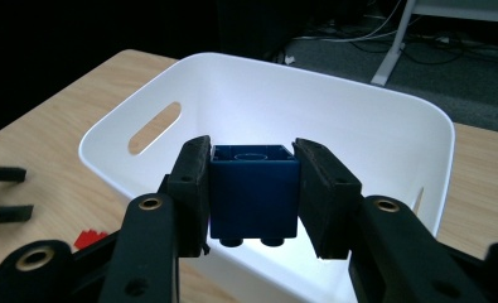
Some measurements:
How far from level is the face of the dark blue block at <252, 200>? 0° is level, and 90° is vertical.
56 degrees.
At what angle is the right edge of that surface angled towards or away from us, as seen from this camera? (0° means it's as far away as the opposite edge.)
Away from us by 4 degrees.
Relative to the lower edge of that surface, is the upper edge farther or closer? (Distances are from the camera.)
Closer.
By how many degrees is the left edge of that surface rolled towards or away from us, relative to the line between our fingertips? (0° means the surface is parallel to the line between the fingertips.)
Away from us by 1 degree.
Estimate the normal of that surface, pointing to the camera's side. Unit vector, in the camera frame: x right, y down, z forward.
(0.06, 0.22, -0.97)
